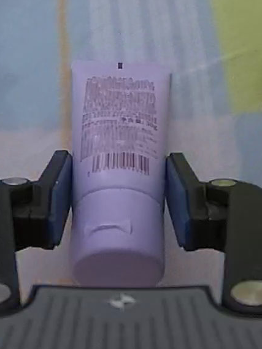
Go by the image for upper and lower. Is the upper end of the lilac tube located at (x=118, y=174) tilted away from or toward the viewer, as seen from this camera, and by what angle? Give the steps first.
Ends: upper (x=118, y=60); lower (x=118, y=286)
Axis, lower to upper (right, down, forward): x=-0.01, y=-0.90, z=0.44
Result: 28° away
